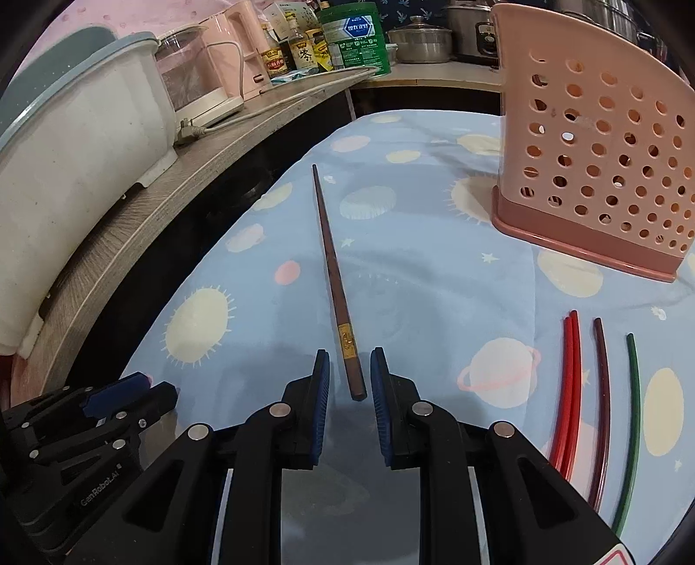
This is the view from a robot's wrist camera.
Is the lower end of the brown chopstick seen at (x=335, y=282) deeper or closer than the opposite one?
closer
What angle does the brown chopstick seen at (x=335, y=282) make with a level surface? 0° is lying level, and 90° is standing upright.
0°
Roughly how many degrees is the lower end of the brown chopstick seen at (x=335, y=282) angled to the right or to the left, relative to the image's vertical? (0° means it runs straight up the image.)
11° right
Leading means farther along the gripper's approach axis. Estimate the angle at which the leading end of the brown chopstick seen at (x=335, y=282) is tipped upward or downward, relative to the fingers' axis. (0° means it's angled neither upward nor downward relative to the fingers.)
36° up
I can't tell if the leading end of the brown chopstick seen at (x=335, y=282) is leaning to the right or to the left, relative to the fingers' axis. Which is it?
left
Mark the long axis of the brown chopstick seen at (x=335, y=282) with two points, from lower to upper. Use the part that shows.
(x=359, y=400) and (x=313, y=164)
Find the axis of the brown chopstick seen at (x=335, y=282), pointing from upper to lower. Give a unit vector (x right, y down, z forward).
x=0.17, y=0.74, z=-0.65
